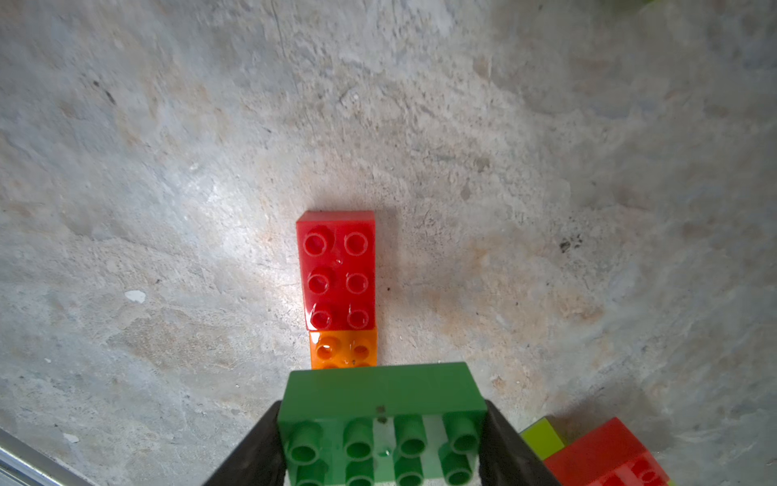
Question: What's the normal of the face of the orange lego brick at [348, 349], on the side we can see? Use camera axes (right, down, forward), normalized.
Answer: [0.12, 0.20, -0.97]

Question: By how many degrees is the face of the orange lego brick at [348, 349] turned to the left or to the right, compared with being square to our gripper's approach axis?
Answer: right by 5 degrees

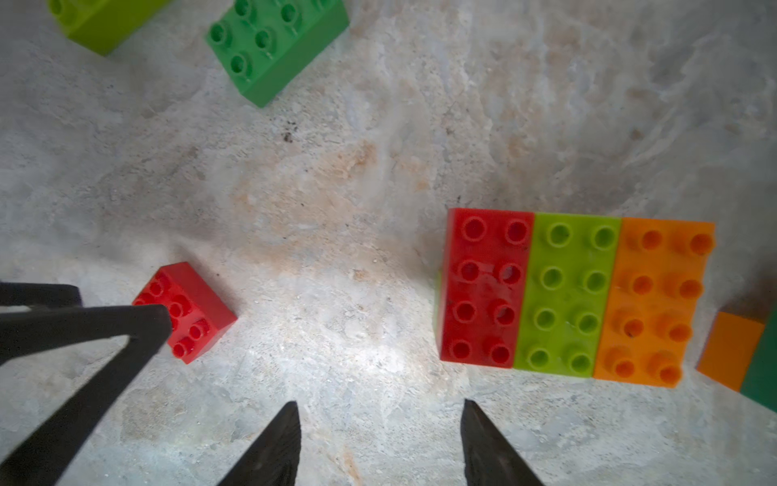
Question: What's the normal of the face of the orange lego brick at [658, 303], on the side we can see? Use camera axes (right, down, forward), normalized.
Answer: [-0.10, 0.09, -0.99]

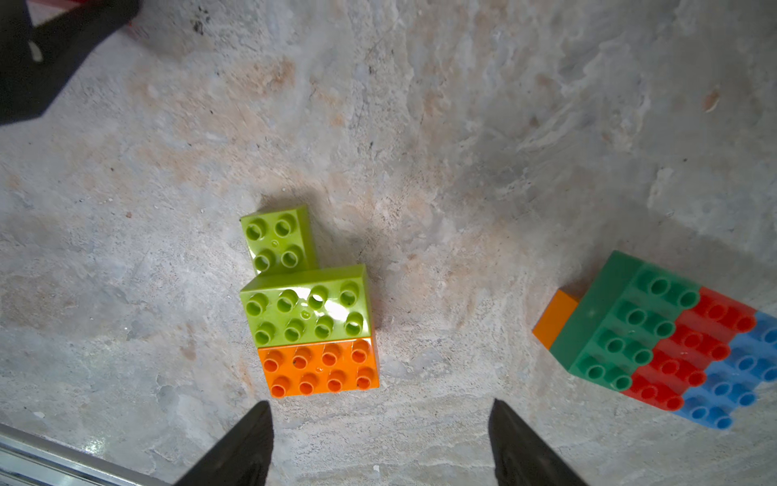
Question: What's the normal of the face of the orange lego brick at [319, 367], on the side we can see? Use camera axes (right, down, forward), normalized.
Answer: [0.01, 0.27, -0.96]

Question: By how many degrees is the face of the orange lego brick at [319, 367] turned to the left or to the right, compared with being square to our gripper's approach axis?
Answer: left by 1 degree

